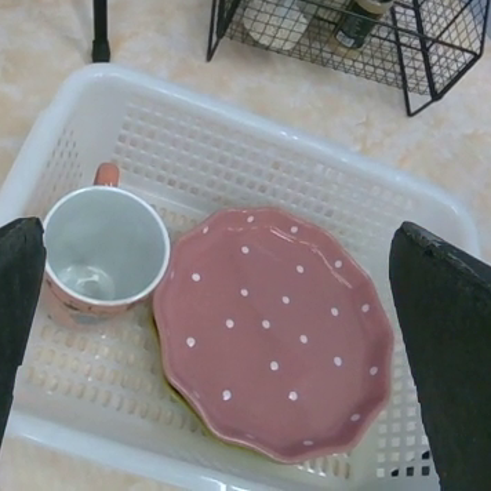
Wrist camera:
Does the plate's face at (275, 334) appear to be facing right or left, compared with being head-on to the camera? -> right
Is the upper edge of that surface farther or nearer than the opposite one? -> farther
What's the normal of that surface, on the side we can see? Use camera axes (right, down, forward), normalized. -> x=0.37, y=-0.44, z=-0.82
